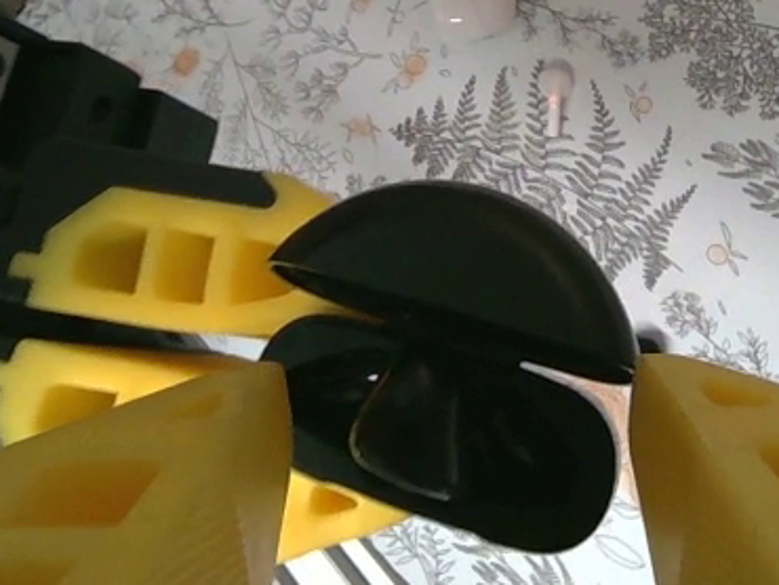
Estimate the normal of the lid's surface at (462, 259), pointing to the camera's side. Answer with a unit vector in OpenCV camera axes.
x=-0.20, y=-0.32, z=-0.93
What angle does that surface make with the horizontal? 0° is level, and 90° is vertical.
25 degrees
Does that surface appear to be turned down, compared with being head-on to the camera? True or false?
false
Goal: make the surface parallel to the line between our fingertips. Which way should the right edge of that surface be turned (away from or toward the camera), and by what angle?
turn it 7 degrees away from the camera
